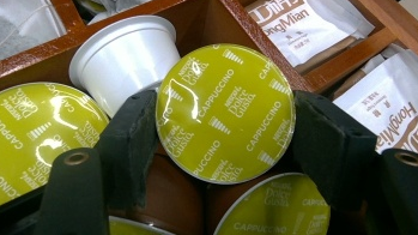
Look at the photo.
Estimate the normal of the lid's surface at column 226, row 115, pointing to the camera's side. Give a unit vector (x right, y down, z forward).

(-0.02, -0.07, -1.00)

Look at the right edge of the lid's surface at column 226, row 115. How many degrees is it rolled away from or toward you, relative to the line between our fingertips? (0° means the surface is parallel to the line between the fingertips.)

toward by 3°

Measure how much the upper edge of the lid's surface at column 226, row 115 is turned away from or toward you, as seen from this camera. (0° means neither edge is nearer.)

away by 4°

